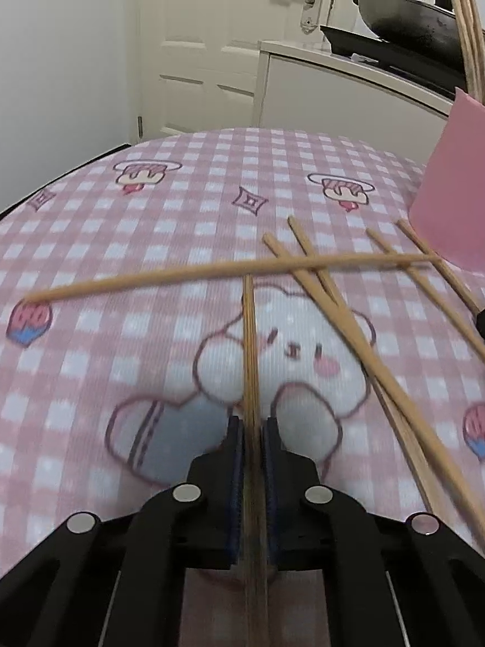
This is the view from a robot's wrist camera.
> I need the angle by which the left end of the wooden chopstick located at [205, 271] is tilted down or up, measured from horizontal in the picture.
down by 6°
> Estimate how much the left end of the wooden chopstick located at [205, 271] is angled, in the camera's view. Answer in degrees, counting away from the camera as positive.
-7
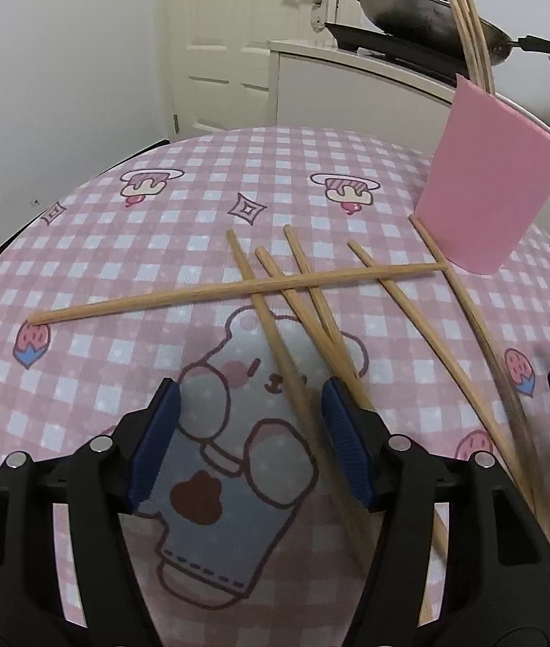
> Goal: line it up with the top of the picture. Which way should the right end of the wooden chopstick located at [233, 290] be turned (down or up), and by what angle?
turn it down by 7°
